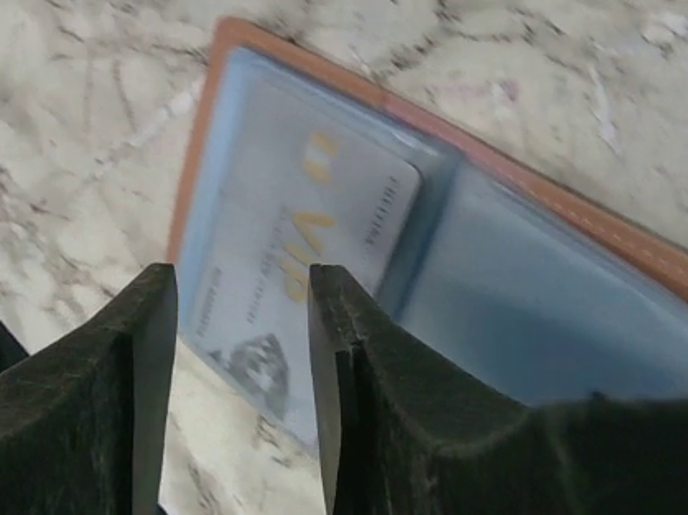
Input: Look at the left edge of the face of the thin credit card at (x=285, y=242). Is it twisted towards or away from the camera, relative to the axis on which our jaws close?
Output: Away from the camera
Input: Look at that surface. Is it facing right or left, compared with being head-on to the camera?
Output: Left
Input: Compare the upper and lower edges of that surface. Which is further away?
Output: The lower edge
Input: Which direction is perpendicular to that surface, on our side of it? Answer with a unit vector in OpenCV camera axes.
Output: [-0.60, 0.20, -0.78]
